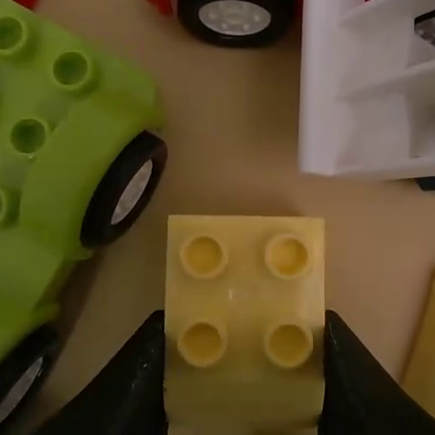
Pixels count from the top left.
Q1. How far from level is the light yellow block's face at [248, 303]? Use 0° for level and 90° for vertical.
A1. 2 deg.

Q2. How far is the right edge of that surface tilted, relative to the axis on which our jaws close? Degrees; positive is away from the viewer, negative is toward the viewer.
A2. -2

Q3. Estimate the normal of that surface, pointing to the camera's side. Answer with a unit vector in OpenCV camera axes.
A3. [-0.08, -0.02, -1.00]

